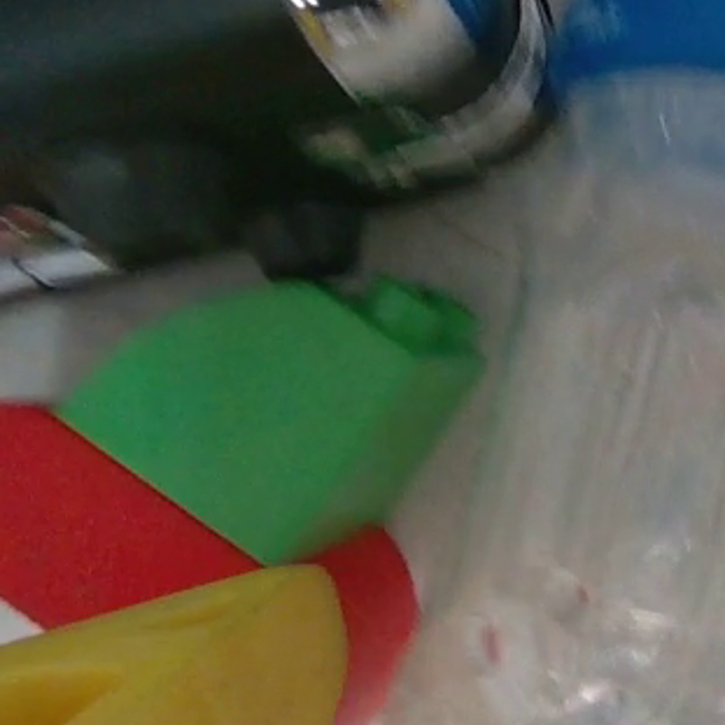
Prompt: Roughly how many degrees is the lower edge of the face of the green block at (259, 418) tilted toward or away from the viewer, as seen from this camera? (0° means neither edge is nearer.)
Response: 1° toward the viewer

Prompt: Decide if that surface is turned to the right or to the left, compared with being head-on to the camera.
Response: To the left

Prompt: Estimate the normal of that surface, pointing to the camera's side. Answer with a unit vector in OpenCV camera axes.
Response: x=-0.31, y=-0.07, z=-0.95

